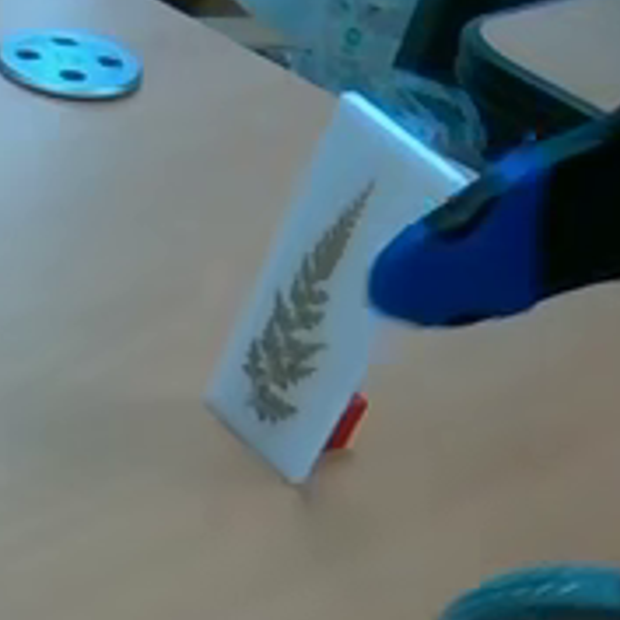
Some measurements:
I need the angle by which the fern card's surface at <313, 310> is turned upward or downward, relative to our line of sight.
upward by 1 degree
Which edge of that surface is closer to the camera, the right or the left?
the right edge
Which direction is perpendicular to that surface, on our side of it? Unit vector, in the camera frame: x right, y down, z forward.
[-0.63, -0.01, -0.77]
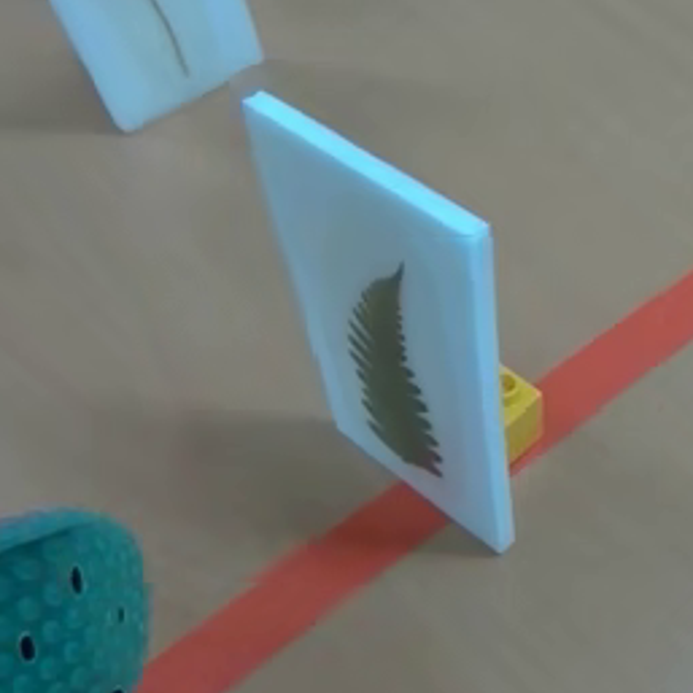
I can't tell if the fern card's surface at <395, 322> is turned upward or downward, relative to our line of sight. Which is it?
downward
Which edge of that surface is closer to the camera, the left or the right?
the right edge
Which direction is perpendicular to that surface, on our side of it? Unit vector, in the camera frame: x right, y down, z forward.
[-0.72, 0.58, -0.39]
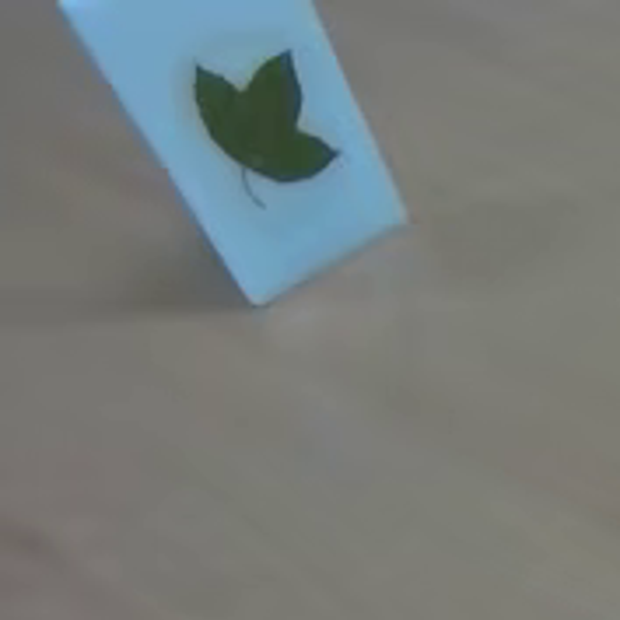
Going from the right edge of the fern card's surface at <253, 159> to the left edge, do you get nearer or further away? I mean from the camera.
nearer
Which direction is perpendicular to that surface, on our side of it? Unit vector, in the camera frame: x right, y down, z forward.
[0.50, 0.30, -0.81]
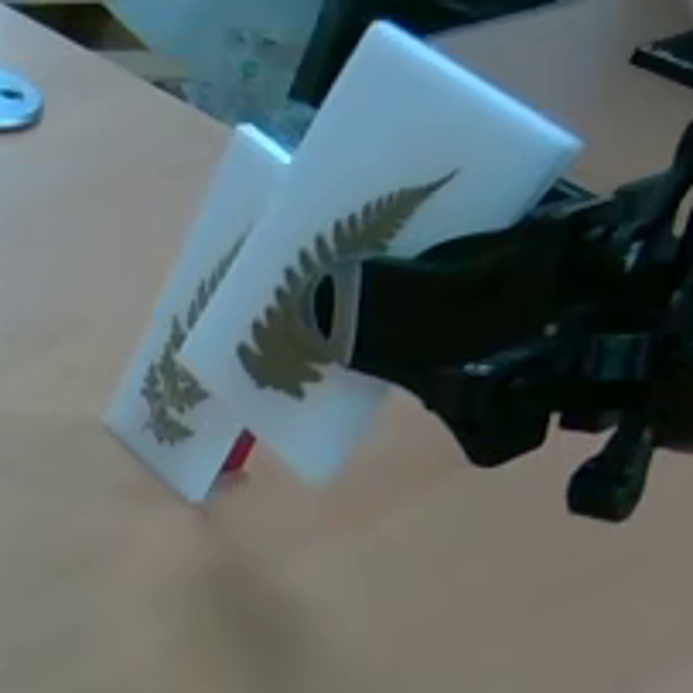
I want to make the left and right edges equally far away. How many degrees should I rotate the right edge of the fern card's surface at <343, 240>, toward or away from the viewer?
turn it away from the viewer by 38 degrees
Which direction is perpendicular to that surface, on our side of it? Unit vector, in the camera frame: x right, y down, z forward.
[-0.61, 0.10, -0.79]
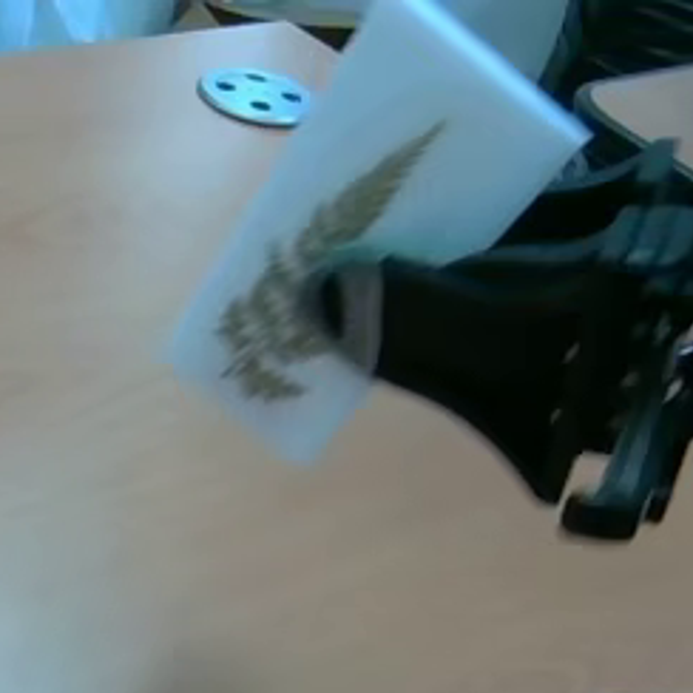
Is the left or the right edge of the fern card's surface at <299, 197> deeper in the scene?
the left edge
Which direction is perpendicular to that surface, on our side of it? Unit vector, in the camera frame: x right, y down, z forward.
[-0.17, 0.40, -0.90]
